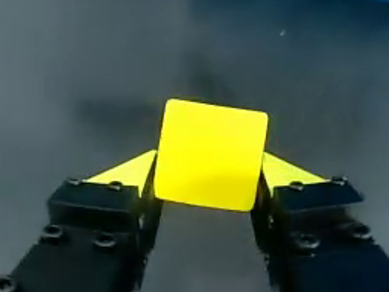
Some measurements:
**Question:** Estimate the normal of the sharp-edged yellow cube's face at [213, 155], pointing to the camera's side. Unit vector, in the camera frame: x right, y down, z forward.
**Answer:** x=-0.07, y=-0.04, z=-1.00

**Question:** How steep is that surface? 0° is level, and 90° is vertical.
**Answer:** 8°

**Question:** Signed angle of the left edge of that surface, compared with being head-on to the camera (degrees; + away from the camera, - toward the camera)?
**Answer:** 1

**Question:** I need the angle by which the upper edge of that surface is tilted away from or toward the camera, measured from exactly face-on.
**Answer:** 1° away

